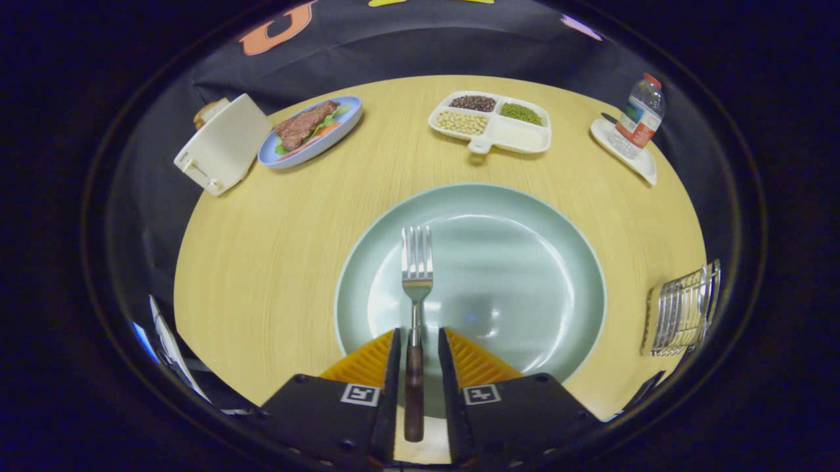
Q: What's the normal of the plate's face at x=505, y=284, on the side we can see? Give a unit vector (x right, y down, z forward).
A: (-0.16, -0.38, -0.91)
